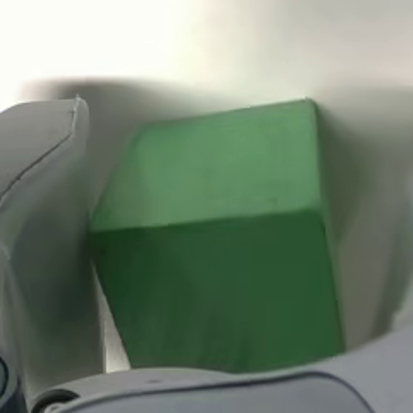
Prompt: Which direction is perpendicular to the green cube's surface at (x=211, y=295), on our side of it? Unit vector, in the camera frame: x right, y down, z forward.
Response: [-0.11, 0.40, -0.91]

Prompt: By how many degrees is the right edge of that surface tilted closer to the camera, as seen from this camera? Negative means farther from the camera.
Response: 7

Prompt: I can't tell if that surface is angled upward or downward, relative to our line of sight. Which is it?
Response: downward

